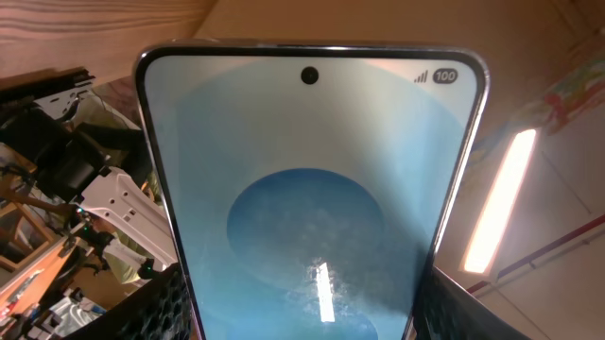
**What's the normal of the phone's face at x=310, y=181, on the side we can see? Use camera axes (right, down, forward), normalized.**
[-0.01, 0.43, -0.90]

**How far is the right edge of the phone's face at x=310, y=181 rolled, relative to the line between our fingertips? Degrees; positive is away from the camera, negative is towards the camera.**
0

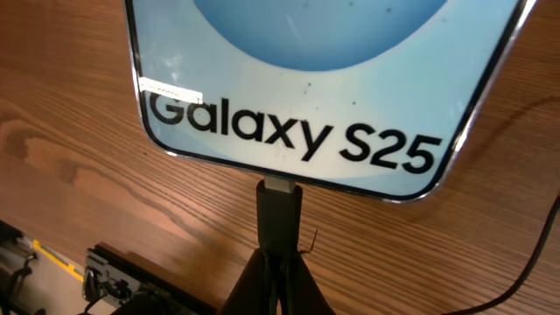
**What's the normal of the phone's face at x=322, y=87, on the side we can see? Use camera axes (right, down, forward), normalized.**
[-0.20, 0.43, -0.88]

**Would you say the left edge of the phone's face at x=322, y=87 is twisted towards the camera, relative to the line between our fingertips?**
No

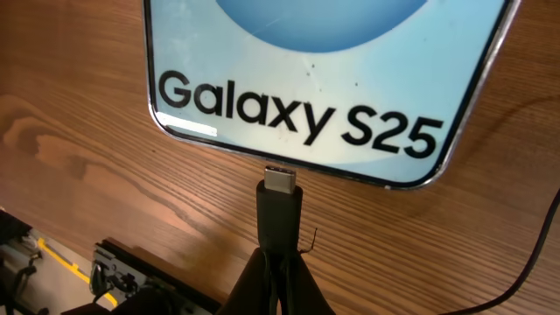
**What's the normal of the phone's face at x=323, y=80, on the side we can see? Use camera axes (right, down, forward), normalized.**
[-0.20, 0.30, -0.93]

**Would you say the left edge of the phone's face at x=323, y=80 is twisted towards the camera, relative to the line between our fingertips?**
No

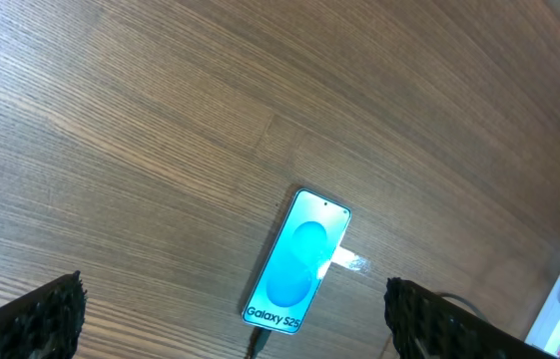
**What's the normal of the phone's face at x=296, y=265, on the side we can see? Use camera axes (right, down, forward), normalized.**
[0.40, 0.14, -0.91]

